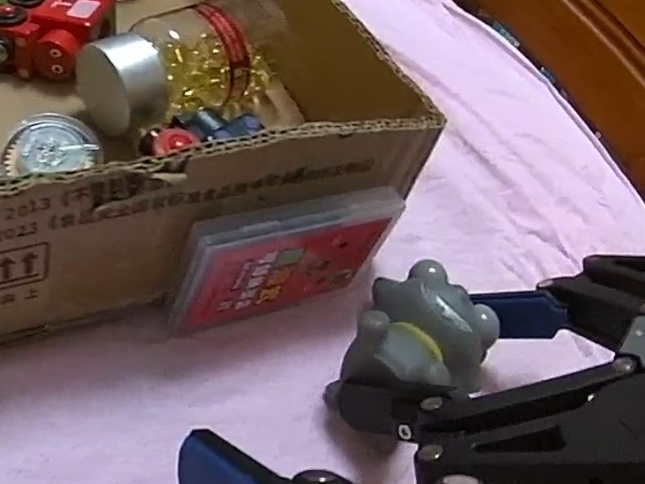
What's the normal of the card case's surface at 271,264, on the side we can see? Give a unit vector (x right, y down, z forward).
x=0.49, y=0.75, z=-0.44
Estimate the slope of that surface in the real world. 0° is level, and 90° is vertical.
89 deg
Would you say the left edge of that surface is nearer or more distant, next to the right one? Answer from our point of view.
Nearer
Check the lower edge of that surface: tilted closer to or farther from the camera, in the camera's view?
Farther from the camera
